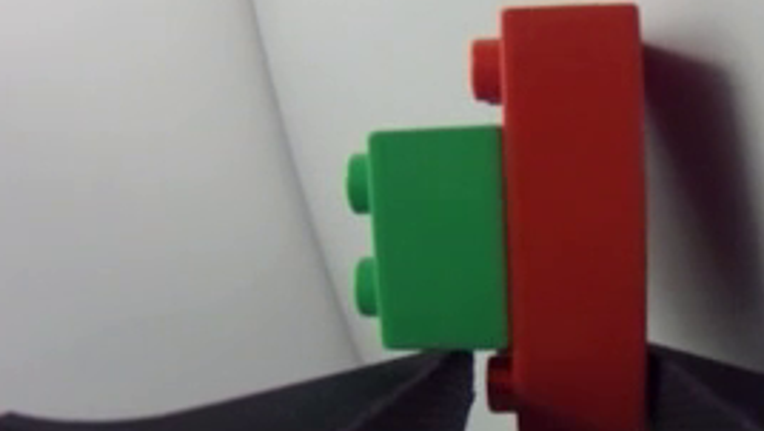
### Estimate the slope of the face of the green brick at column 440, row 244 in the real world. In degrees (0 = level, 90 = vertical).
60°

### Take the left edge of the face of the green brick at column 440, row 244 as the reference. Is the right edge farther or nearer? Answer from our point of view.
nearer

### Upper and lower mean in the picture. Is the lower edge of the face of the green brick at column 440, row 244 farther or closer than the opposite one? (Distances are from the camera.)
farther

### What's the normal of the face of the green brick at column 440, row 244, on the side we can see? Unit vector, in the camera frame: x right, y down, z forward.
x=-0.26, y=0.16, z=-0.95

